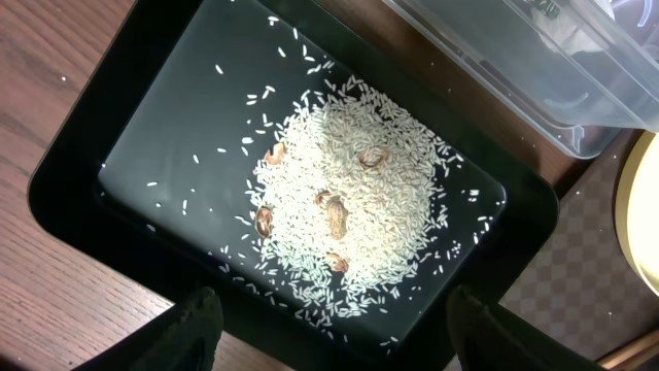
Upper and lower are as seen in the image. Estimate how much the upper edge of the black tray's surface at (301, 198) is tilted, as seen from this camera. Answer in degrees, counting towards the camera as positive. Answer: 13
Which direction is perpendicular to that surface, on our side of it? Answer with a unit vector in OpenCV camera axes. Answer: (0.07, 0.18, -0.98)
